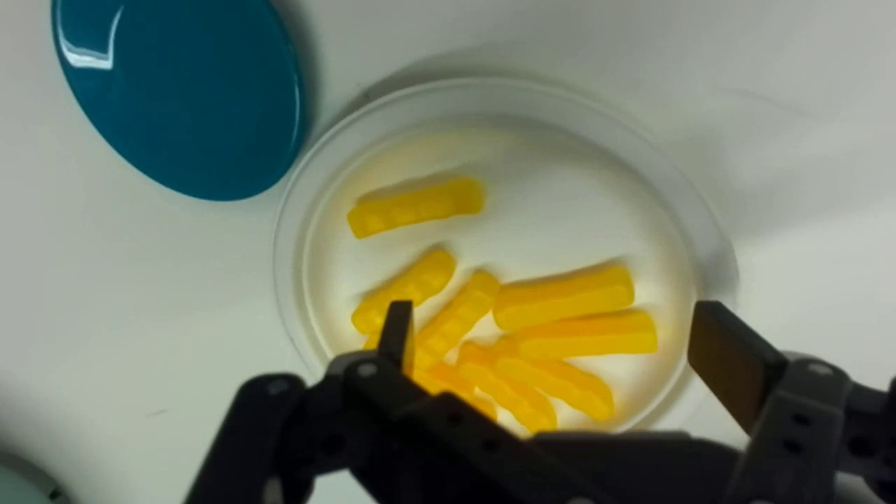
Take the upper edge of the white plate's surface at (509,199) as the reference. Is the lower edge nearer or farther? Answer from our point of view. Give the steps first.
Normal (right, down, forward): (-0.21, 0.45, -0.87)
Result: Farther
